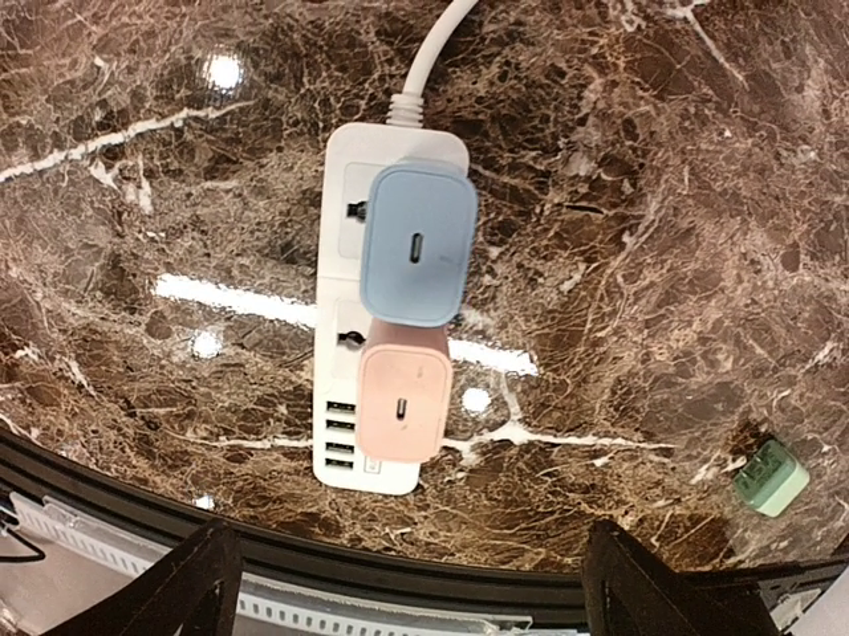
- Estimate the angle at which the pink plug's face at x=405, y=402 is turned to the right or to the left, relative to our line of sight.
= left by 2°
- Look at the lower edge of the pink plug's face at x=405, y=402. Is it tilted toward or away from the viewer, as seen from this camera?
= away
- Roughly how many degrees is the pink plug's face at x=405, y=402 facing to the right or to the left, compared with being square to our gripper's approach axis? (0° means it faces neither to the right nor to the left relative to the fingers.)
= left by 1°
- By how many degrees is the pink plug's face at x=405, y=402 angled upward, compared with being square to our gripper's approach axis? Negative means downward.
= 3
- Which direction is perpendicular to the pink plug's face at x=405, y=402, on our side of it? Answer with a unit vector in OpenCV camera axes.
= [0.00, 0.38, -0.93]
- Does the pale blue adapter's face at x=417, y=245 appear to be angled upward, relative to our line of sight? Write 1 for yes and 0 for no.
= 0
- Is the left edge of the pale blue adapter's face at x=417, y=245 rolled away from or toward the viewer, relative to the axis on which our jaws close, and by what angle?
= away by 3°
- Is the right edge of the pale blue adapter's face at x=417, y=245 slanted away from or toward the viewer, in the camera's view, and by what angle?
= toward by 3°
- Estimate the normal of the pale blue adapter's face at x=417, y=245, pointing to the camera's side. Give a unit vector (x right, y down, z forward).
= [-0.03, 0.37, -0.93]
